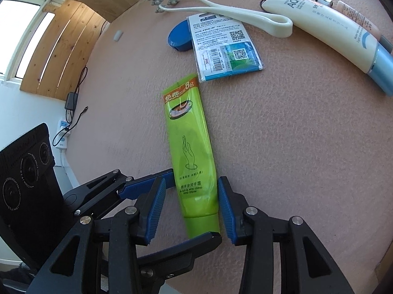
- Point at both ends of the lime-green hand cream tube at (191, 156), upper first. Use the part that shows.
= (176, 76) and (207, 235)
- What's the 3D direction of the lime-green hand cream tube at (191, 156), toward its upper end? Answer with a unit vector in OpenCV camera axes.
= x=-0.19, y=-0.94, z=0.29
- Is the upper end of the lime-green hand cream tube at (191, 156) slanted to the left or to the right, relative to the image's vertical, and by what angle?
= To the left by 11°.
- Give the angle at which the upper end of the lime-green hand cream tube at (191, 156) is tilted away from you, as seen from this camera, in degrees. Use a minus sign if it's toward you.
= 19
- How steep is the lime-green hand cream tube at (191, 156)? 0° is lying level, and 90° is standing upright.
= 4°.
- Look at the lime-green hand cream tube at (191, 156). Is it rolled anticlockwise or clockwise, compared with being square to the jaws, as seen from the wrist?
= Anticlockwise.
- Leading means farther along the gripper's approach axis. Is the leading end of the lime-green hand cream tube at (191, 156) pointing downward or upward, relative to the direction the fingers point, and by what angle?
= Upward by 55°.
